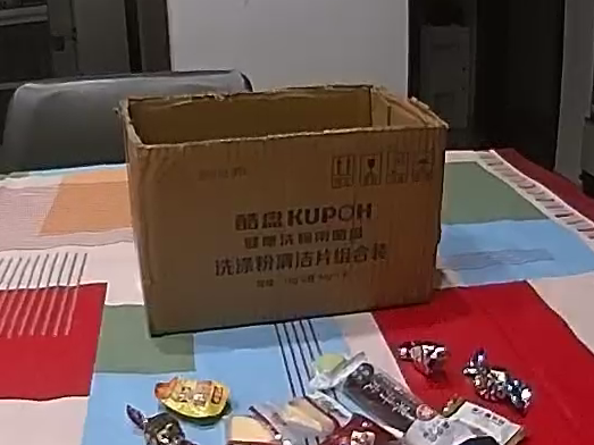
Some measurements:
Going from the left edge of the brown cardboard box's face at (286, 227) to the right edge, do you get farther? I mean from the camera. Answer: yep
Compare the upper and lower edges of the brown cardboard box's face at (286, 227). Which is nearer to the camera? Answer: the upper edge
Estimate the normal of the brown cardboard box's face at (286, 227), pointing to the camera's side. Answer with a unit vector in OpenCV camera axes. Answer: (0.27, 0.40, -0.88)
